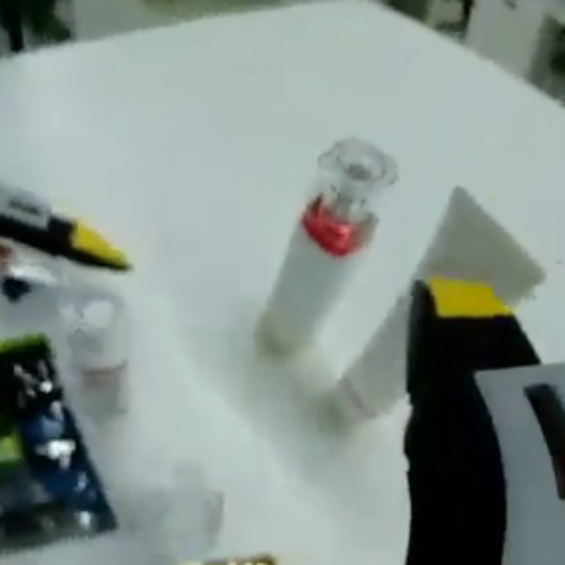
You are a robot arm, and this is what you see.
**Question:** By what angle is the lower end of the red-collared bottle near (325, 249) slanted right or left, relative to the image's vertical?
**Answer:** Left by 23°

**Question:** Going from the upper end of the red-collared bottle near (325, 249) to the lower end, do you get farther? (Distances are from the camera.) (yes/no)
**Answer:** Yes

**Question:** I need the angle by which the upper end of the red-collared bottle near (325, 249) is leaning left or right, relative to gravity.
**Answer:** Left by 1°

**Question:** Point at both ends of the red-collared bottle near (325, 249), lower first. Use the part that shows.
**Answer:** (276, 352) and (365, 142)

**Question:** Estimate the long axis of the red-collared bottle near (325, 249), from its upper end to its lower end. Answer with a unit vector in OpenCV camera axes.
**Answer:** (-0.24, 0.65, 0.72)

